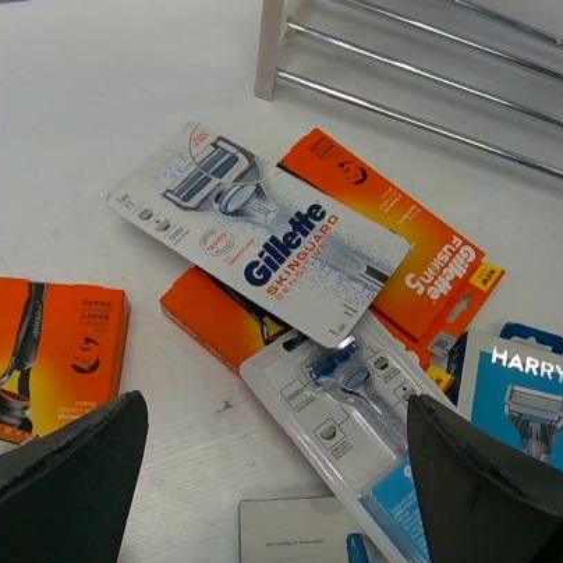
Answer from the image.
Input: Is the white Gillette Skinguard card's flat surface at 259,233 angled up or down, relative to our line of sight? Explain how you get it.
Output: Normal (right, down, forward): [0.03, -0.53, -0.85]
Result: Up.
